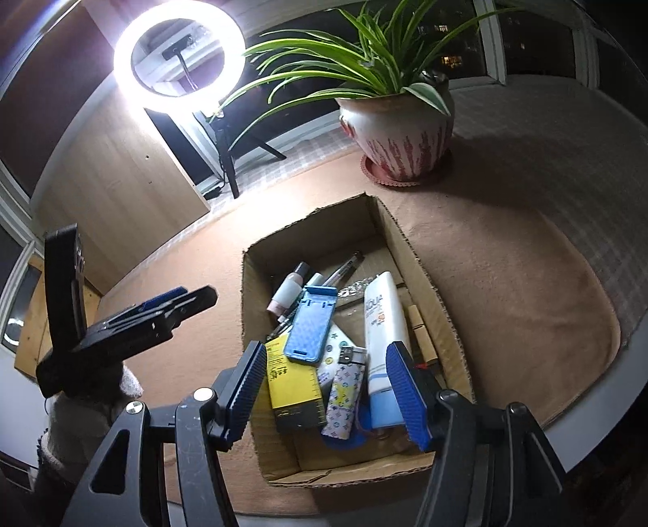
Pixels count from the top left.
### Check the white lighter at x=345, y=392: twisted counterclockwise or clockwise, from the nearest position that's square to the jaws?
CW.

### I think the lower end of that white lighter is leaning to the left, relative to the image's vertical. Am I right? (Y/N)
Y

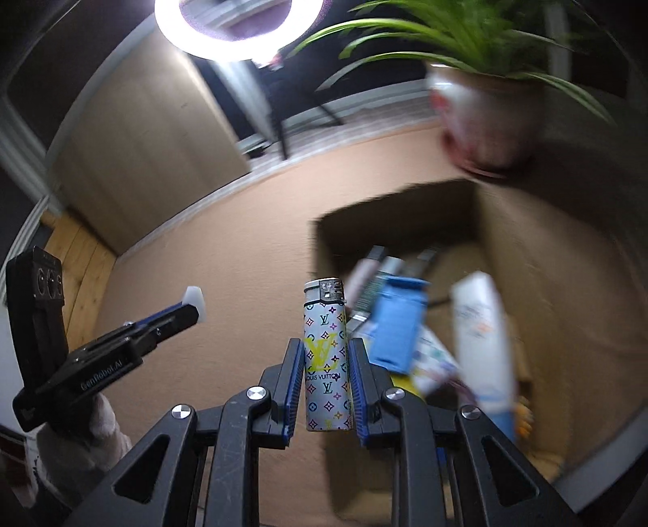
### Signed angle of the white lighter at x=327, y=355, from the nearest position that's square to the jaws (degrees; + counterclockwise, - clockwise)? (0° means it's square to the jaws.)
3

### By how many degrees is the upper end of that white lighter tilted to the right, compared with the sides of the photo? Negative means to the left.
-2

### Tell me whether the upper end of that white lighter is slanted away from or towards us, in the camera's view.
Away.

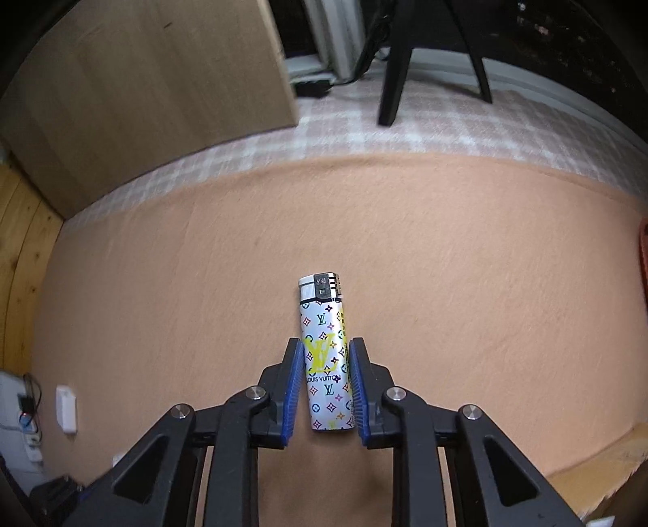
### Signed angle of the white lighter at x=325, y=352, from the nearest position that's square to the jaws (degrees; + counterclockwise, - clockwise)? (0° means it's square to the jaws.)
8

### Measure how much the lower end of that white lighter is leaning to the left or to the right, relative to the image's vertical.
Right by 6 degrees.

